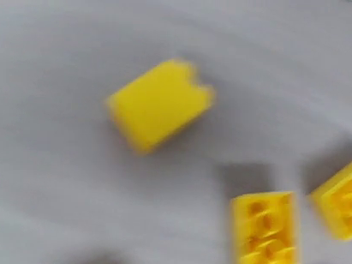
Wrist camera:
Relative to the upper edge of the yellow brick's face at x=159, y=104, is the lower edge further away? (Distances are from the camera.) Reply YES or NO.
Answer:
NO
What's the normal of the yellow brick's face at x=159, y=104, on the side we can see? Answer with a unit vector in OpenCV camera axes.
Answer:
[0.10, -0.20, -0.97]
